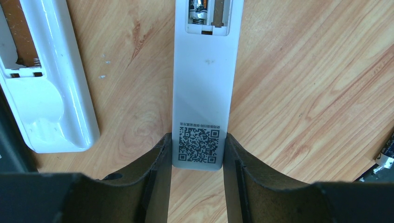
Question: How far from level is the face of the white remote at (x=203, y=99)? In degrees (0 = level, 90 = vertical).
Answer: 1 degree

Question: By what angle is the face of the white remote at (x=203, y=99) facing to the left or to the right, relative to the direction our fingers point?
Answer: Left by 2 degrees

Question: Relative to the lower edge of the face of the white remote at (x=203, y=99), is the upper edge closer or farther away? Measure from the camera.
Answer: Closer

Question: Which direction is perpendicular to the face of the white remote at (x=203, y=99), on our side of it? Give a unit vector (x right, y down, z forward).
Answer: [-0.03, 0.33, -0.94]

